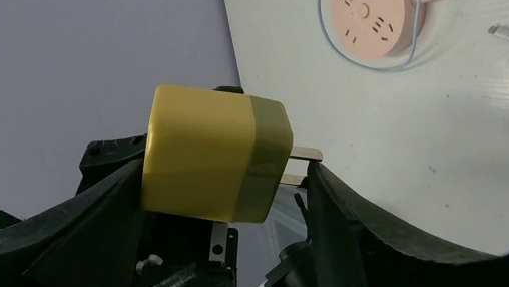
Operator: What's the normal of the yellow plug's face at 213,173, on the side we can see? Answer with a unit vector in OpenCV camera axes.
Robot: [0.04, 0.53, -0.85]
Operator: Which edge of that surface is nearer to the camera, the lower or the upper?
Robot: Upper
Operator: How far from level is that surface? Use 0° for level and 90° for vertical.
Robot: 60 deg
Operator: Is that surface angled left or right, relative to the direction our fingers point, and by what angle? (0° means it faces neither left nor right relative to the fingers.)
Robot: 2 deg right
